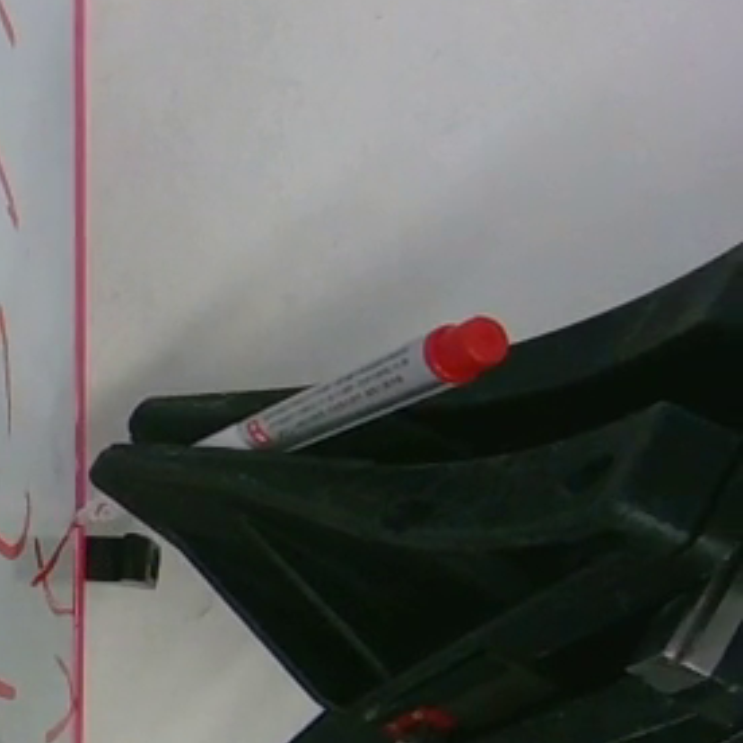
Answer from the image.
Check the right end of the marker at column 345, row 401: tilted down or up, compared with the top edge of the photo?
Up.
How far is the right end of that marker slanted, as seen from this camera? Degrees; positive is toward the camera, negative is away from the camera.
46
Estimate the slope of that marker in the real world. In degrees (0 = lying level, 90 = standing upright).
76°.
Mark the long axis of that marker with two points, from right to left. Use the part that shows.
column 507, row 337 and column 204, row 456
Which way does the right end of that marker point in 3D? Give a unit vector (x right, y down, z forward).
(0.66, -0.28, -0.70)
